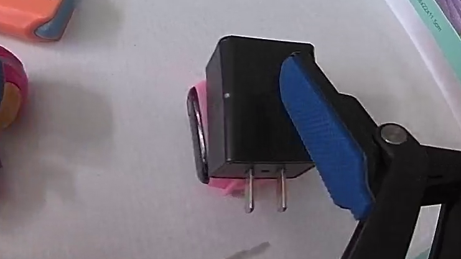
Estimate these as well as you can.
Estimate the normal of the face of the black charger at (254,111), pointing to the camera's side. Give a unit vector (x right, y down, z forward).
(0.29, -0.27, -0.92)

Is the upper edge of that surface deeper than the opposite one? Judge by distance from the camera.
yep

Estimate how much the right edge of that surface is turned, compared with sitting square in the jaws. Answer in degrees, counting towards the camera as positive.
-5

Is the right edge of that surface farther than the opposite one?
yep

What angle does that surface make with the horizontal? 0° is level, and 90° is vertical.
7 degrees

